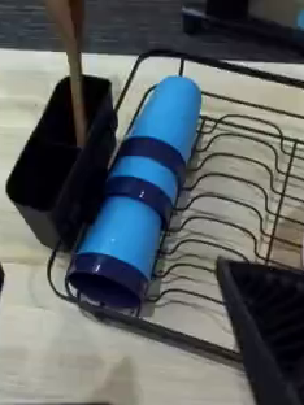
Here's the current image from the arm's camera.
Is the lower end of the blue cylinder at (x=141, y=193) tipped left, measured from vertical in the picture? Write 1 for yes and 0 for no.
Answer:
1
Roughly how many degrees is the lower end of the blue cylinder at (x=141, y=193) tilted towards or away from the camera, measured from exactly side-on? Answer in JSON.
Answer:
{"direction": "towards", "degrees": 32}
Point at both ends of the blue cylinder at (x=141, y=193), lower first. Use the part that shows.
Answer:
(x=102, y=303) and (x=182, y=77)
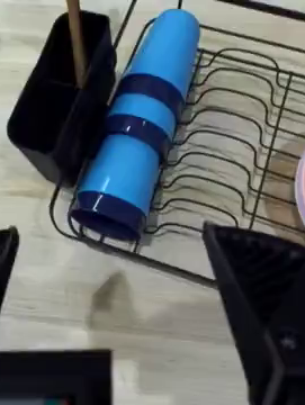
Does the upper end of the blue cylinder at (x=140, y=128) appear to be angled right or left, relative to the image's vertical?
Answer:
right
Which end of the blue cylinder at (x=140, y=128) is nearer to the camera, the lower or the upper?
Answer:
the lower end
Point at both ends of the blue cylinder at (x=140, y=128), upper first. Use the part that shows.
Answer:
(x=183, y=10) and (x=101, y=234)
